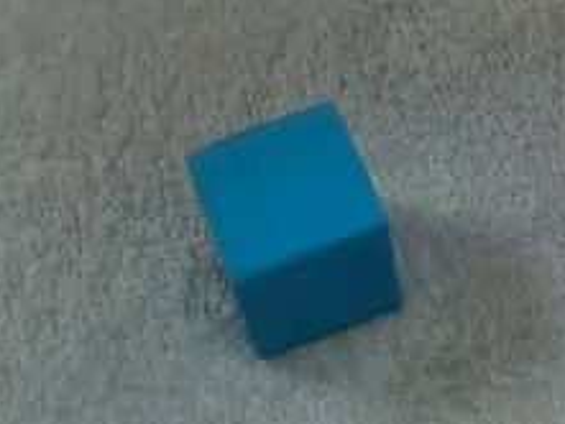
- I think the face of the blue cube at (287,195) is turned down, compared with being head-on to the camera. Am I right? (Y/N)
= N
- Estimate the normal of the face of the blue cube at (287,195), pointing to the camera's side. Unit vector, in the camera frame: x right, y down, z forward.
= (-0.16, -0.54, -0.82)
